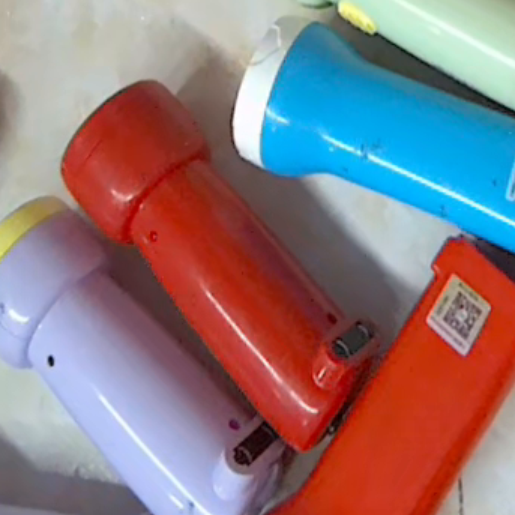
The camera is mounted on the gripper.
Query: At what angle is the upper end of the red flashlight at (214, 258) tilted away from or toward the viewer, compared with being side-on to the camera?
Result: away by 16°
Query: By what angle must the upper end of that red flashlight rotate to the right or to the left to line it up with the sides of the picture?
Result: turn it right by 39°
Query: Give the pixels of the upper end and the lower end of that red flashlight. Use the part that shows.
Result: (95, 110) and (339, 416)
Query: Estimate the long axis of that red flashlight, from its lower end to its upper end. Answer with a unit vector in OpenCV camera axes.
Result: x=-0.67, y=-0.70, z=0.25
